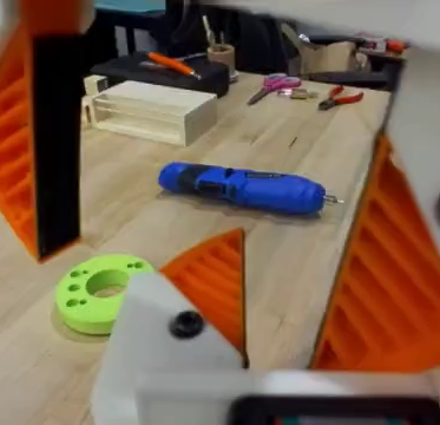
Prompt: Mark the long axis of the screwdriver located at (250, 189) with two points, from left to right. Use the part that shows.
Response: (159, 173) and (342, 204)

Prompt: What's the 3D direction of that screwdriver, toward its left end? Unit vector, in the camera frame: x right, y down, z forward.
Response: (-0.93, -0.17, 0.34)

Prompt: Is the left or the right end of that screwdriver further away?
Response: left

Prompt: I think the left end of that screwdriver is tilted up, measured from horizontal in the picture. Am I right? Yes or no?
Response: yes

